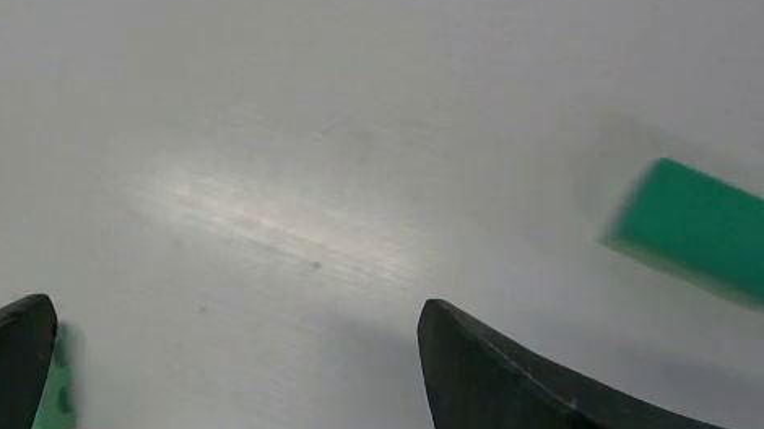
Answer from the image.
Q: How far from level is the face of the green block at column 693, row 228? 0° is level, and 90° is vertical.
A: 11 degrees
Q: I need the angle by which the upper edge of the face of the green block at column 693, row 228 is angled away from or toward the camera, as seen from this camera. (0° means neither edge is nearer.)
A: toward by 1 degree
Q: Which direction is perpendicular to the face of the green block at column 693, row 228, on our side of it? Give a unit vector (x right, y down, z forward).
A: (-0.30, 0.00, -0.95)
